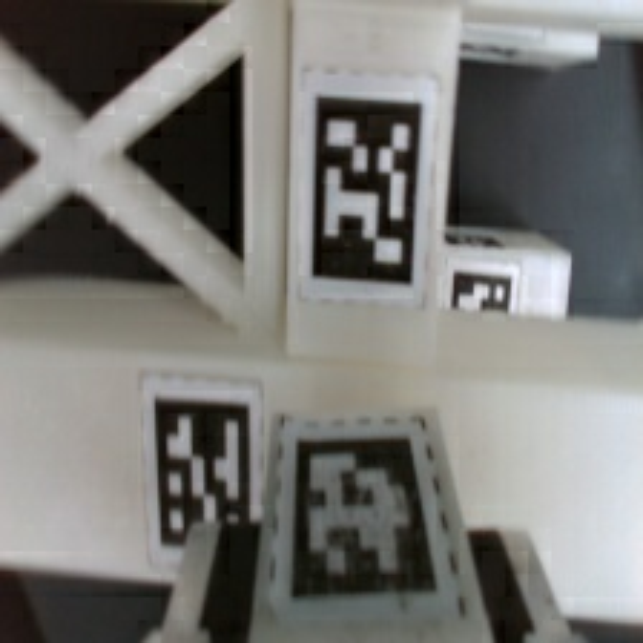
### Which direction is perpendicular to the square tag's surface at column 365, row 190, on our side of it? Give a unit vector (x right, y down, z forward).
[-0.05, 0.29, -0.96]

